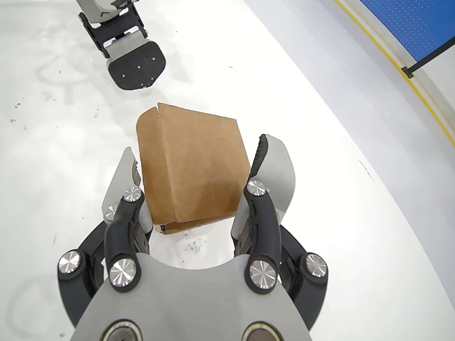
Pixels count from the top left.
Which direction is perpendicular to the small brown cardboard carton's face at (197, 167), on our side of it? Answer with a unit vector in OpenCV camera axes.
x=0.64, y=-0.32, z=-0.69
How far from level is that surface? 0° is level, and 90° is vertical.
22°
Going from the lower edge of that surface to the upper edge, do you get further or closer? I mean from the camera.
further
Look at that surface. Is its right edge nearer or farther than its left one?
farther
